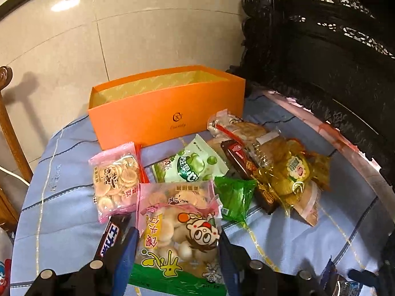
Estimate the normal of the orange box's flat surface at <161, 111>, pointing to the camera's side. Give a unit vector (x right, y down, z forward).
x=0.45, y=0.54, z=-0.71
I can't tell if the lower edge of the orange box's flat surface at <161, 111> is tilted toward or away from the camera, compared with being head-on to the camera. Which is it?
away from the camera
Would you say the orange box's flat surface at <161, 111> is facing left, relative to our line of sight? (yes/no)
no
